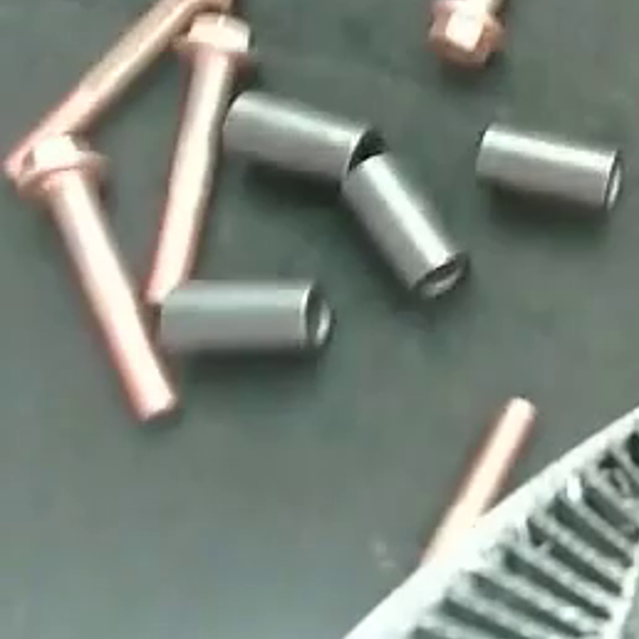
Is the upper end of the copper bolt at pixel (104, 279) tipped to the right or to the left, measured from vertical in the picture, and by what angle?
23° left
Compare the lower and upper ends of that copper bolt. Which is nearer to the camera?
lower
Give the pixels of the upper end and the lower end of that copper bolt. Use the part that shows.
(45, 137) and (162, 415)
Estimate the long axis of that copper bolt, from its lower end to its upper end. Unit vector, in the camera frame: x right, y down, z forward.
(-0.38, -0.88, 0.28)
